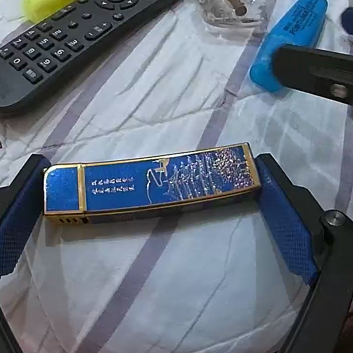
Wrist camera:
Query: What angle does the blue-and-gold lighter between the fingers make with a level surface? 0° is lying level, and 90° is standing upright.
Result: 0 deg
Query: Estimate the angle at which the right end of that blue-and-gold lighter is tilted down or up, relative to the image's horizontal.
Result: up by 7 deg
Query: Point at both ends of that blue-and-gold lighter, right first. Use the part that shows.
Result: (260, 167) and (42, 195)
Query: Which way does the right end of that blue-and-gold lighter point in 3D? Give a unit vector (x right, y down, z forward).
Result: (0.98, -0.14, 0.15)
